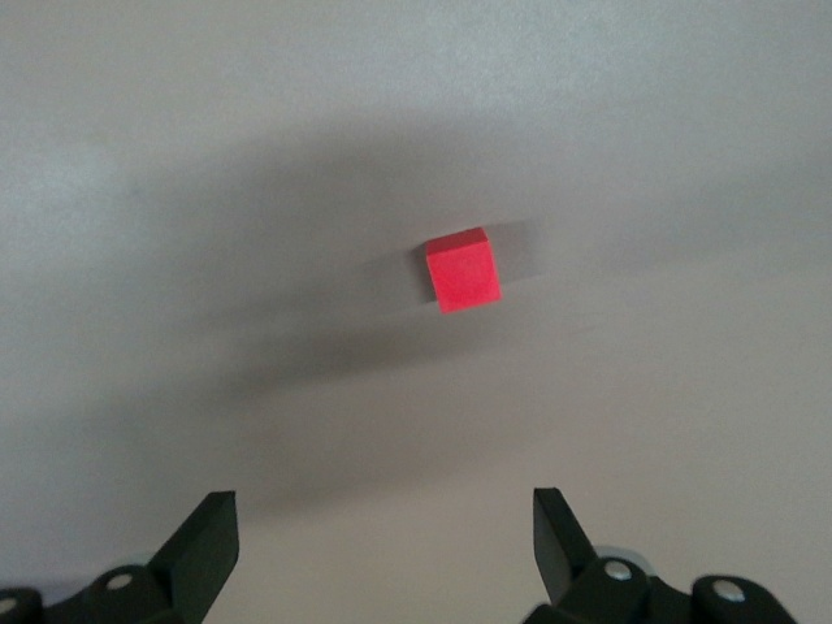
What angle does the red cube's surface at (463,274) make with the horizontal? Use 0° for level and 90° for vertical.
5 deg
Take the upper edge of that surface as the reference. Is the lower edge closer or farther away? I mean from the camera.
Farther away
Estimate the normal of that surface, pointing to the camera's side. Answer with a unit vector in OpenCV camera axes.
[-0.02, 0.29, -0.96]
